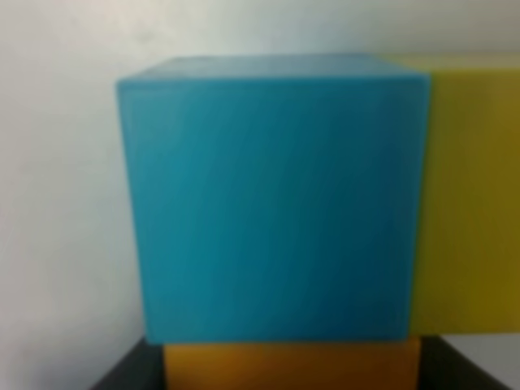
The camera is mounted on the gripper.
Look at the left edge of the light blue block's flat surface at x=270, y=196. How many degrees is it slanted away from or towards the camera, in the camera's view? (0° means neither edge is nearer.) 3 degrees towards the camera
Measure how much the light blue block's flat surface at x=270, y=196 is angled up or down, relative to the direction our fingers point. 1 degree up
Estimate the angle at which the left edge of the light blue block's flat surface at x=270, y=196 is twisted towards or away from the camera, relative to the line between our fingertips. 1 degree towards the camera
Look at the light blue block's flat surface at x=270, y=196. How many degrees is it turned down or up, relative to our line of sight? 21 degrees down
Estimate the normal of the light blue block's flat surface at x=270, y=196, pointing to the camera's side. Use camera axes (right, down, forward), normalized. [0.03, 0.36, -0.93]
